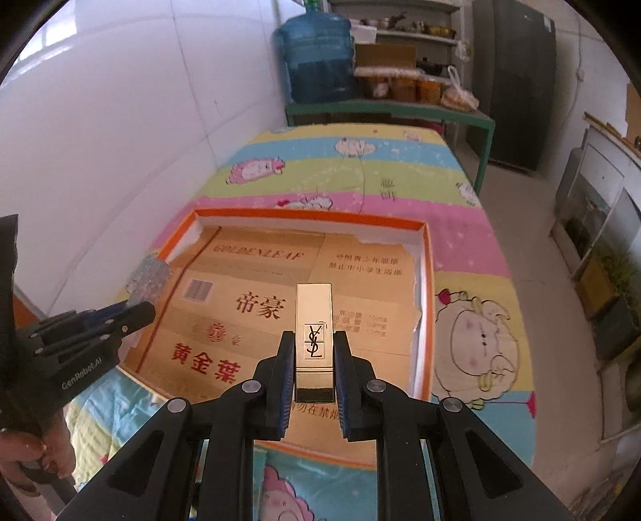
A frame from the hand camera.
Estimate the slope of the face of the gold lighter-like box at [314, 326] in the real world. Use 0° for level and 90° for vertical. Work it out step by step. Normal (right, down, forward): (0.00, -0.59, -0.81)
Up: (-0.10, -0.68, -0.73)
Result: 9°.
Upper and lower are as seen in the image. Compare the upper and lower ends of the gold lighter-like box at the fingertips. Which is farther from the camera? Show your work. Ends: upper [311, 283]; lower [315, 402]
Axis, lower to upper (right, down, forward): (-0.04, -0.83, 0.56)
Result: The upper end.
